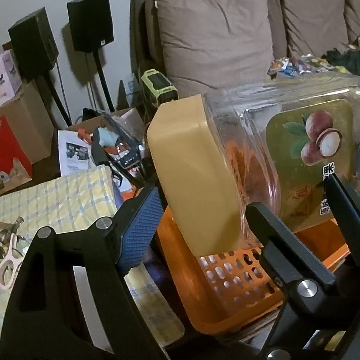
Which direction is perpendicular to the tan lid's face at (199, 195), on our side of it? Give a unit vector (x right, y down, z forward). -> [-0.08, 0.51, -0.86]
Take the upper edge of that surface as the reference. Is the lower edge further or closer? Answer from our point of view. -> Further
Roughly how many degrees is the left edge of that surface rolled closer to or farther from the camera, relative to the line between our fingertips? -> 10° closer to the camera
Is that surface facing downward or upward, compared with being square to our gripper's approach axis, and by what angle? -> 1° upward
